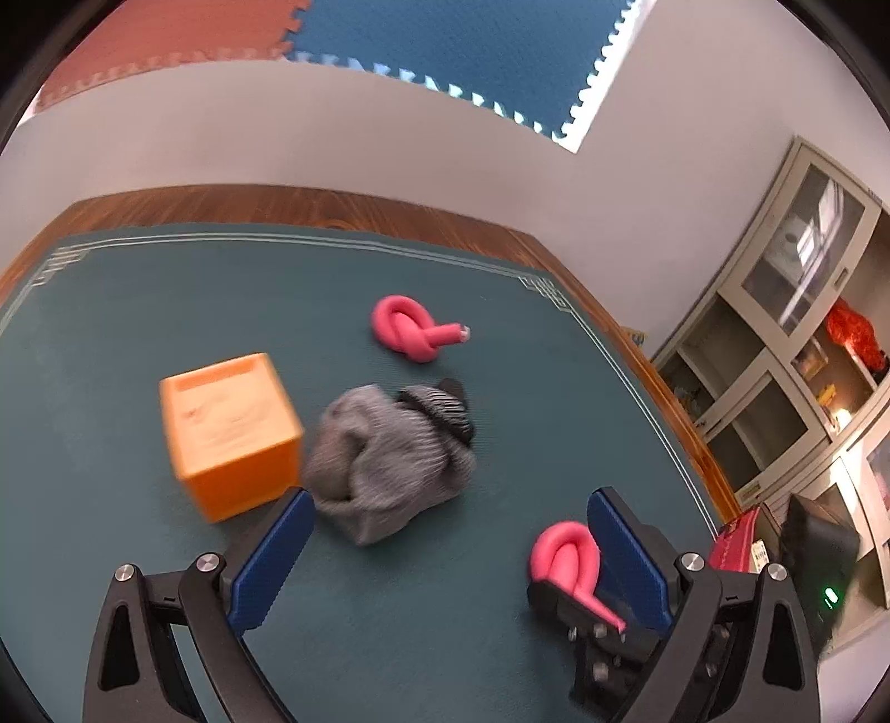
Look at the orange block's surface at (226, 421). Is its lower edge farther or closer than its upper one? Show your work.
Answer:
Normal (right, down, forward): (0.34, -0.71, -0.62)
Result: Closer
